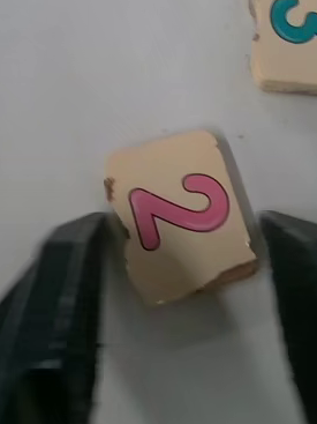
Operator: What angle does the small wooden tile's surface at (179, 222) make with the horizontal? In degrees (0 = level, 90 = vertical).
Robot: 2 deg
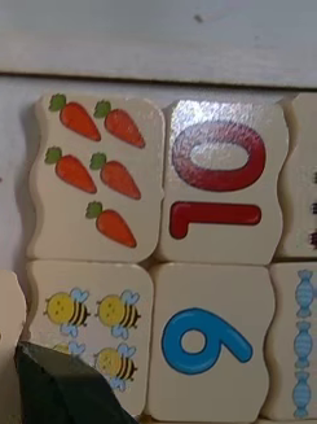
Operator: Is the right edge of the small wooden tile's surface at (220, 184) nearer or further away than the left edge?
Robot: further away
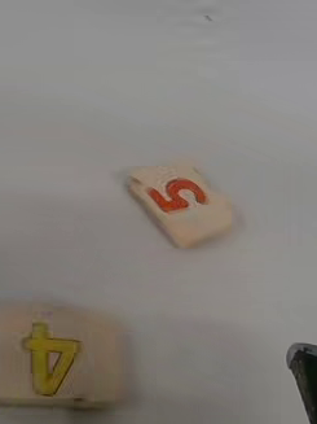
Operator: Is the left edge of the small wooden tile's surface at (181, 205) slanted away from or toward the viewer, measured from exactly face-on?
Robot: toward
